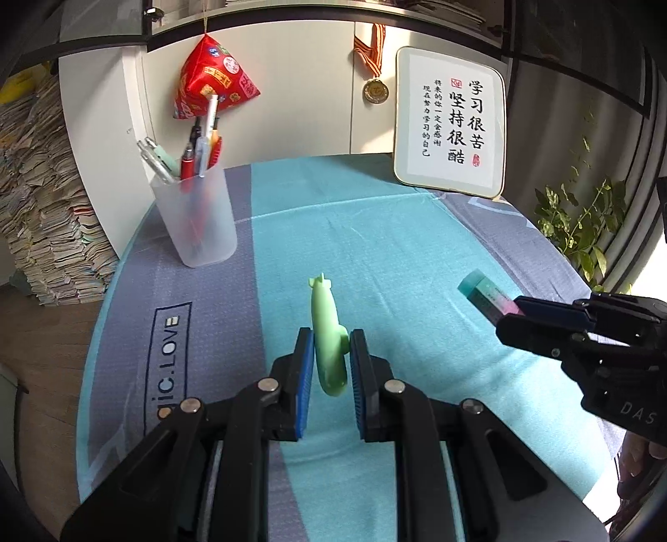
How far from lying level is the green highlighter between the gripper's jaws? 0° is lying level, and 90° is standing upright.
6 deg

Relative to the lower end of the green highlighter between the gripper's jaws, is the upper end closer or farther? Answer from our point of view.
farther

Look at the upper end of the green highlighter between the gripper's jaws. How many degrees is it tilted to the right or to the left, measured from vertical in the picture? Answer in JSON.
{"direction": "left", "degrees": 8}

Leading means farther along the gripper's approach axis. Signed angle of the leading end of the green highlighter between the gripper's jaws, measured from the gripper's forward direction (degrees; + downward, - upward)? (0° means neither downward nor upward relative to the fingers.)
-36

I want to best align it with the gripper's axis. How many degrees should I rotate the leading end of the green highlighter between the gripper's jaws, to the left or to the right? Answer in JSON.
{"turn": "right", "degrees": 9}

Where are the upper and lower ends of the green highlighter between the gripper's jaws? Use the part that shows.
(319, 273) and (336, 395)

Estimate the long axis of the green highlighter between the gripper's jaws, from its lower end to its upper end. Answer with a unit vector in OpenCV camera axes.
[-0.13, -0.78, 0.62]

